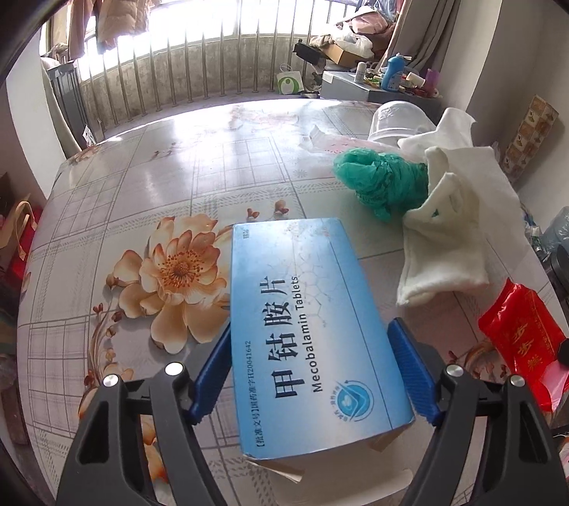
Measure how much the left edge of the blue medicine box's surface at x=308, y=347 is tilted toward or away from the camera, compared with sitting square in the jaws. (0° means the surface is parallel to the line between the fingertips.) toward by 5 degrees
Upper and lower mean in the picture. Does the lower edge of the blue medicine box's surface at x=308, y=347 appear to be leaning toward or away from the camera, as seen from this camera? toward
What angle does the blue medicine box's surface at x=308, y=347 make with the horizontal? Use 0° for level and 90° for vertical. 8 degrees
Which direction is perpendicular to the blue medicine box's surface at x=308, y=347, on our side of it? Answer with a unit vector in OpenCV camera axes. [0.02, -0.68, -0.73]
